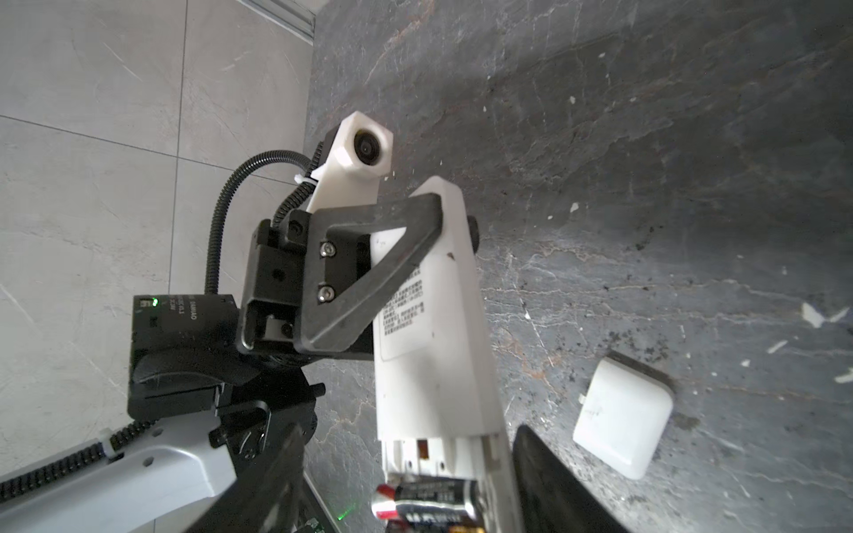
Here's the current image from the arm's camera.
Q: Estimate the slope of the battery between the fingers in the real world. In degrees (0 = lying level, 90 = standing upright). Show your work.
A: Ends: left (371, 504); right (481, 500)
Axis, right to left (right, down, forward): [-0.76, 0.42, 0.49]
Up: [-0.69, -0.04, -0.72]
Result: 9 degrees
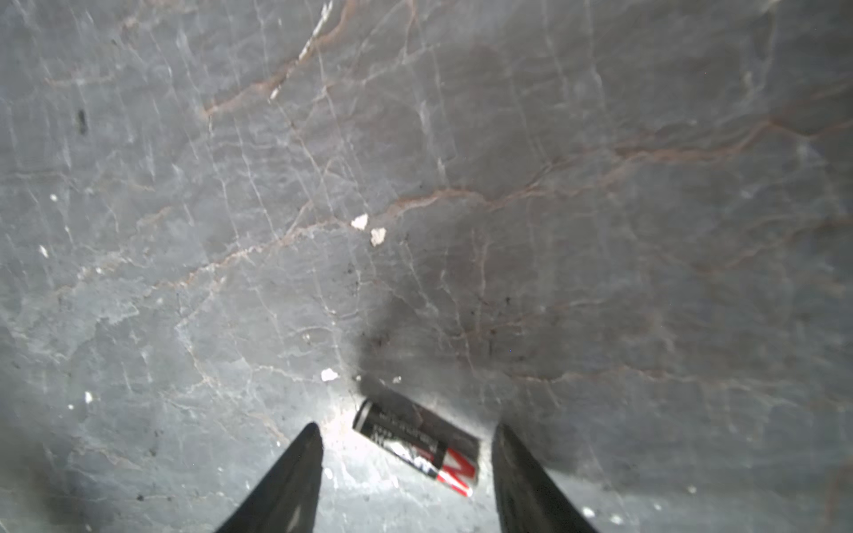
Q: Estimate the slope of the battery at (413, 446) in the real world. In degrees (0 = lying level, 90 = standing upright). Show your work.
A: Ends: right (476, 484); left (357, 412)
Axis, left to right (right, down, forward): [0.91, 0.32, -0.28]
Up: [-0.20, 0.15, -0.97]
Result: 8 degrees
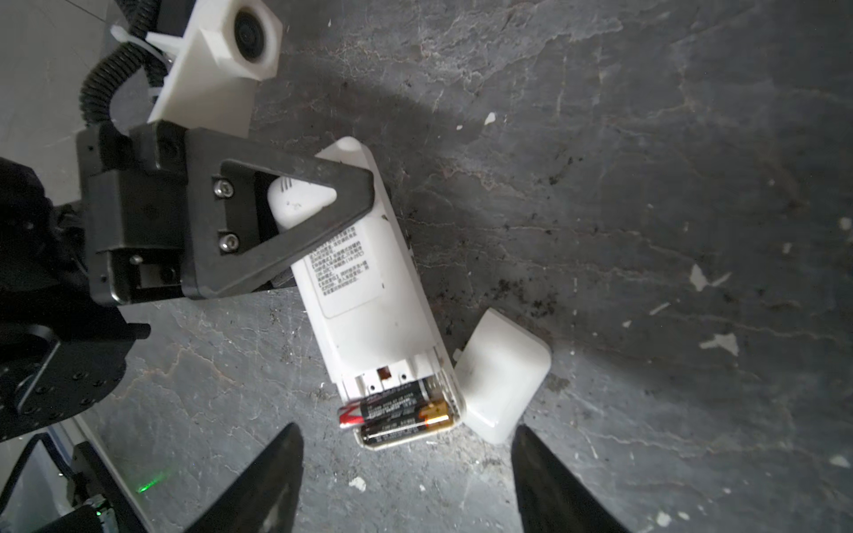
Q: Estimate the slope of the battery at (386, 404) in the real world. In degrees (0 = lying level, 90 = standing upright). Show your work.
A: Ends: right (431, 387); left (338, 421)
Axis, left to right (right, down, forward): [0.93, -0.36, -0.05]
Up: [-0.38, 0.00, -0.93]
Result: 18 degrees
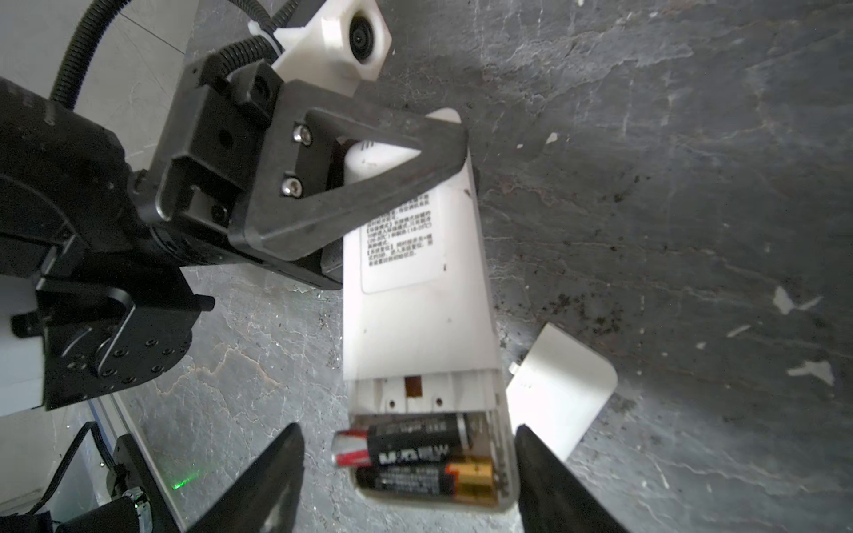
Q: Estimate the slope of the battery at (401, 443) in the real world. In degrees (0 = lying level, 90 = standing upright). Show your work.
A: Ends: right (469, 433); left (331, 452)
Axis, left to right (right, down, forward): [0.98, -0.20, -0.09]
Up: [-0.44, -0.09, -0.89]
Result: 19 degrees
